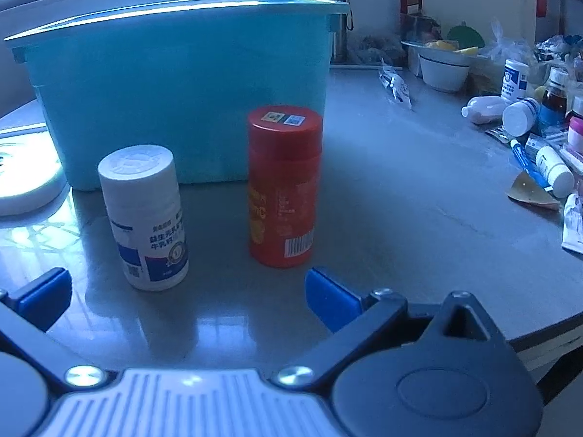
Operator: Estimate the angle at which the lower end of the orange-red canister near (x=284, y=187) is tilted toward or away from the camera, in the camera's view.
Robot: 29 degrees away from the camera
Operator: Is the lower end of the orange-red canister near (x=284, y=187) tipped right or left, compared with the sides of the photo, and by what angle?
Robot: 3 degrees left
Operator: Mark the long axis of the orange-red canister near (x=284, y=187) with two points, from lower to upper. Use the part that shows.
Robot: (x=278, y=268) and (x=287, y=105)
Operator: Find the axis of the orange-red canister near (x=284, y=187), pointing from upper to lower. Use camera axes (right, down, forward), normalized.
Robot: (-0.07, 0.84, 0.54)
